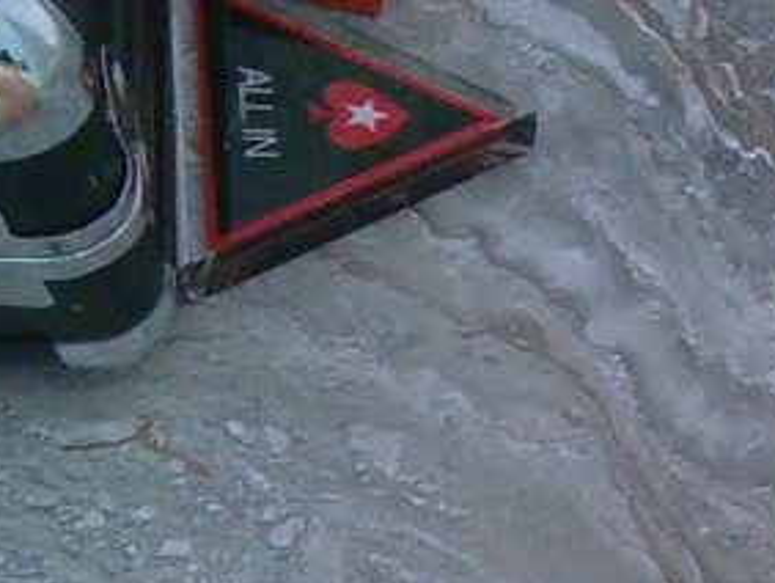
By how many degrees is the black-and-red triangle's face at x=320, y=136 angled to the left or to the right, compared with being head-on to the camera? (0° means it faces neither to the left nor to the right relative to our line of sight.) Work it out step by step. Normal (right, down, forward): x=-0.02, y=-0.60, z=-0.80
Result: 4 deg left
